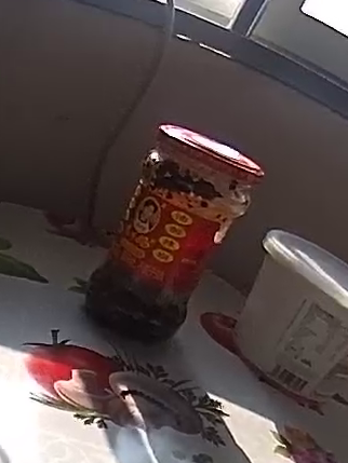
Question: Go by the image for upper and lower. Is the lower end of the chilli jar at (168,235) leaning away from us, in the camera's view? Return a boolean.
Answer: true

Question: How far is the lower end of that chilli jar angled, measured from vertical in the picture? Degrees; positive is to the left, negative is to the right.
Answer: 29

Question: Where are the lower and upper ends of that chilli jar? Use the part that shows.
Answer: (116,330) and (221,142)

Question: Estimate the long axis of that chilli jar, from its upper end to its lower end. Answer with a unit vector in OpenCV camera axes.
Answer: [-0.46, 0.85, 0.26]

